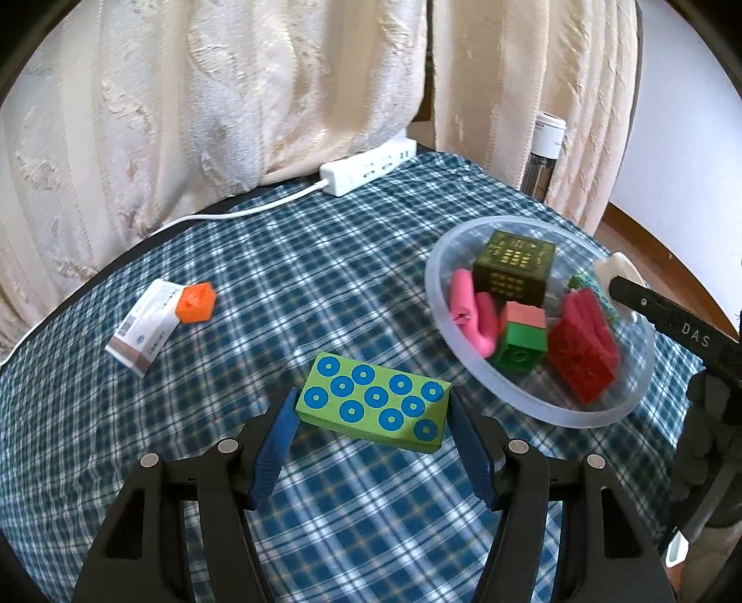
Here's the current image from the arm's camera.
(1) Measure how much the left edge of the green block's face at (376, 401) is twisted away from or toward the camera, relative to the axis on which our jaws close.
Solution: Toward the camera by 1 deg
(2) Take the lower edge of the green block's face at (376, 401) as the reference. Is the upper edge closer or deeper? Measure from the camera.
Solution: Deeper
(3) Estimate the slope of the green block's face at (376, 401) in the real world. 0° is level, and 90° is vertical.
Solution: 4 deg
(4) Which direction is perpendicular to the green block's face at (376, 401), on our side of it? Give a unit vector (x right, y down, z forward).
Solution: x=0.03, y=-0.66, z=-0.75
